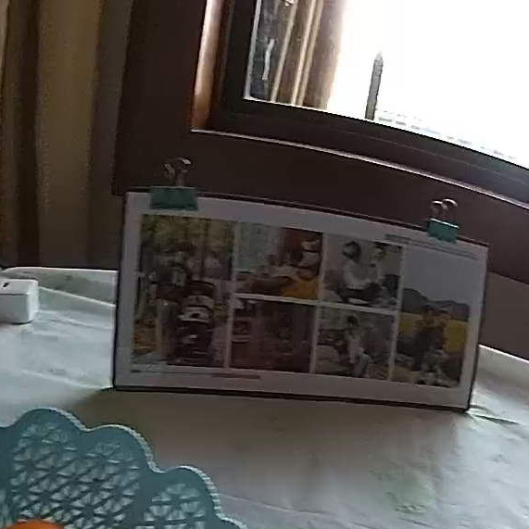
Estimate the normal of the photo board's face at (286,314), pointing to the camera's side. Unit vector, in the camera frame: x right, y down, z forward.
(0.24, -0.03, -0.97)
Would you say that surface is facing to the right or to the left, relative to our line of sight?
to the right
